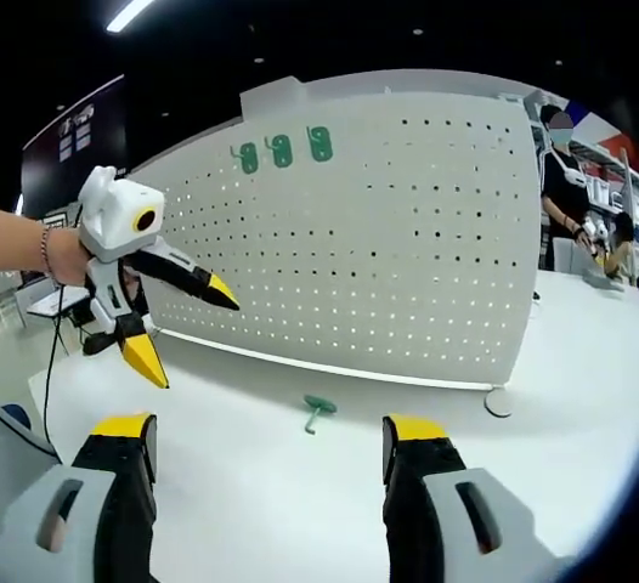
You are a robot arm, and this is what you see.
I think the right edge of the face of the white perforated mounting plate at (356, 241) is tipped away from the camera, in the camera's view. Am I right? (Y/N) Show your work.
Normal (right, down, forward): [-0.33, 0.33, -0.88]
Result: N
